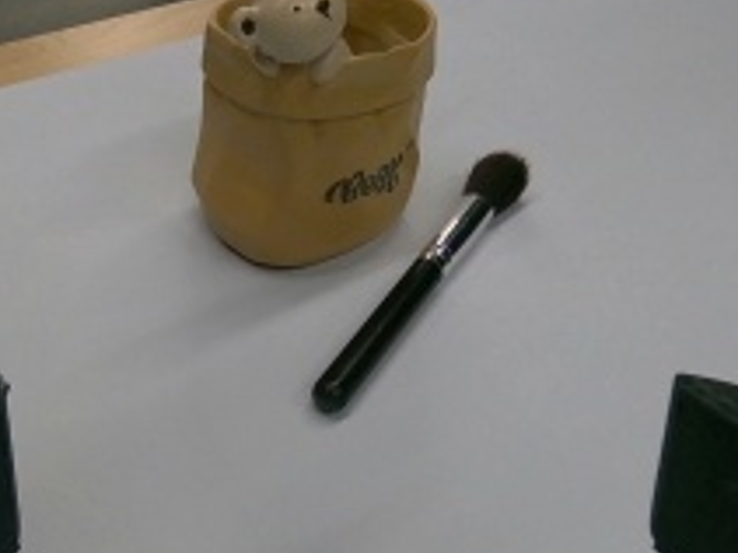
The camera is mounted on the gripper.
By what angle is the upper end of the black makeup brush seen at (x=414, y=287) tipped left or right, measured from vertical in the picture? Right by 38 deg
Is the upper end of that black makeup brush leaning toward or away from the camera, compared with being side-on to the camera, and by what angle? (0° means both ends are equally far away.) Away by 49 deg
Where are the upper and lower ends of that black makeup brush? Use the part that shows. (x=518, y=155) and (x=318, y=409)
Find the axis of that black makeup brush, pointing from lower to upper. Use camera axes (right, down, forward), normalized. (0.46, -0.54, 0.70)
